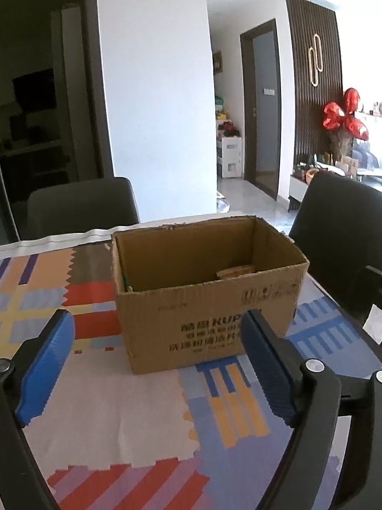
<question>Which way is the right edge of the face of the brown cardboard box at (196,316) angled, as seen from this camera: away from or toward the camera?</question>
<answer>away</answer>
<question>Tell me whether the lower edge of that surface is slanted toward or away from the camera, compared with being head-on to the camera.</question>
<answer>away</answer>
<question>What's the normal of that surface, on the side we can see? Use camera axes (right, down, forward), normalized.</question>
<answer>x=0.25, y=0.52, z=-0.82</answer>
